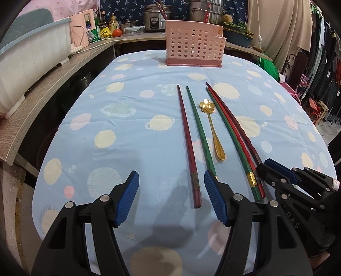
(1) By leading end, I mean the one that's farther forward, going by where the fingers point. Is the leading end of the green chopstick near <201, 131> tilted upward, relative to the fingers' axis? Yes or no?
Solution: yes
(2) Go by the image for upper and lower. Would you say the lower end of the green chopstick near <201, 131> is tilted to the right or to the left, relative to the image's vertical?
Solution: right
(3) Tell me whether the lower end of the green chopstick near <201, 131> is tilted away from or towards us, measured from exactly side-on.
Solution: towards
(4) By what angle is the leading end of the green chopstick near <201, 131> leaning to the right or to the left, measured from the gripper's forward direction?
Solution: left by 5°
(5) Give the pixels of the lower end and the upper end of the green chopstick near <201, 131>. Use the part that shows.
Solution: <212, 177> and <186, 86>
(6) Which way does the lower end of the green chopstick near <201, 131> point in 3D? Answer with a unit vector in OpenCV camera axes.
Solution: (0.07, 0.79, -0.61)
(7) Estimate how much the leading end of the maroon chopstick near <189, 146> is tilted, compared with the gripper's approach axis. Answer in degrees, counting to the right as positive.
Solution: -4
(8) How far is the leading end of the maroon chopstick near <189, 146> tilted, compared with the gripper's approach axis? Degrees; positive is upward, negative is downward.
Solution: 36
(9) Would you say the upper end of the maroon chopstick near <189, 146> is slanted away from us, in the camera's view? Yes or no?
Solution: yes
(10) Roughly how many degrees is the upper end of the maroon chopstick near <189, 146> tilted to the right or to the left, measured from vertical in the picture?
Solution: left by 10°
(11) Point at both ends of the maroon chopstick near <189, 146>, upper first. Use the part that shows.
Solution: <177, 84> and <198, 208>
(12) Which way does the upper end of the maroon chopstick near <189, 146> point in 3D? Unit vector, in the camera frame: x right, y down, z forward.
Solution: (-0.06, -0.79, 0.62)
